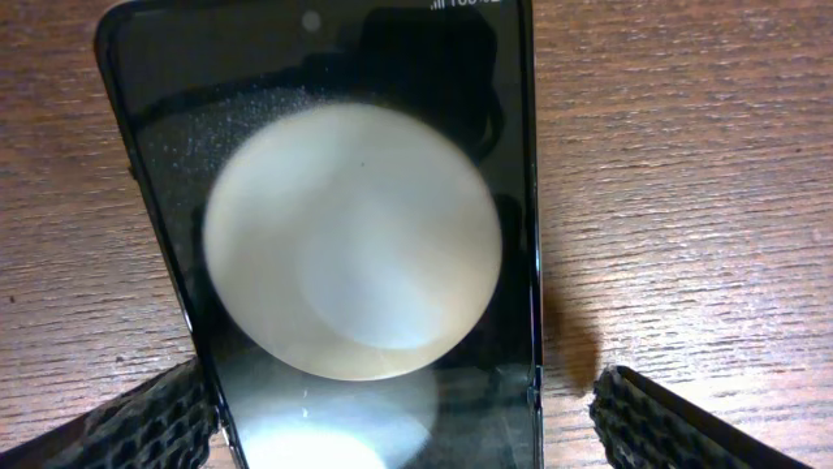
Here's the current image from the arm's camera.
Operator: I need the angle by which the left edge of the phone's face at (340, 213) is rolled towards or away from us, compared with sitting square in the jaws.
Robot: Towards by 1°.
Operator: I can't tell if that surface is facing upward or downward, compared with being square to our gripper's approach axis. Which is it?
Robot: Up.
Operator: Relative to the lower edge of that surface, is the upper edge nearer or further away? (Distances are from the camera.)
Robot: Nearer.
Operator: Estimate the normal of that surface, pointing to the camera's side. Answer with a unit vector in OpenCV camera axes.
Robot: [0.01, 0.27, -0.96]
